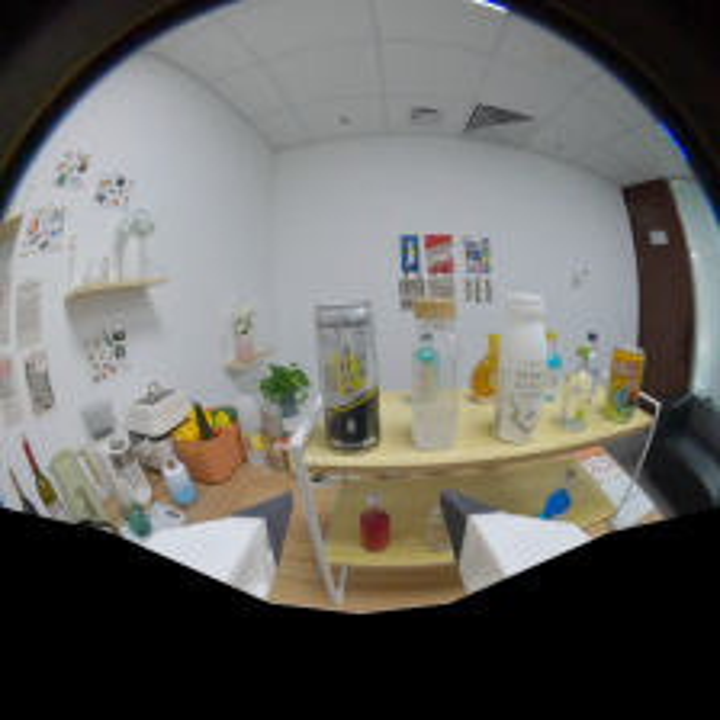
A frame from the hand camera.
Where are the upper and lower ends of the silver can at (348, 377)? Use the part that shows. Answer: (342, 302) and (354, 452)
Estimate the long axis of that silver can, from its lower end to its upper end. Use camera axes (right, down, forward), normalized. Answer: (-0.07, -0.96, -0.26)
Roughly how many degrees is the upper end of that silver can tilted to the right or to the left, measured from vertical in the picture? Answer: To the left by 5 deg.
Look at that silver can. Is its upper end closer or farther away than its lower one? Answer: Closer.
